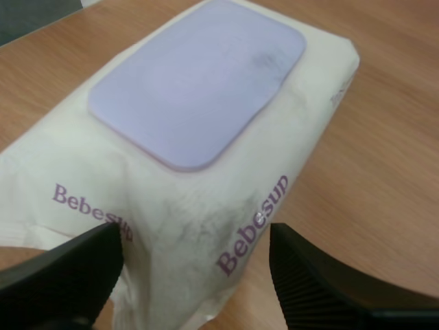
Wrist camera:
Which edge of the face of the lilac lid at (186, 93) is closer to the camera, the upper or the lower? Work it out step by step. Normal (right, down, forward): x=0.03, y=-0.53, z=-0.85
Result: The lower edge.
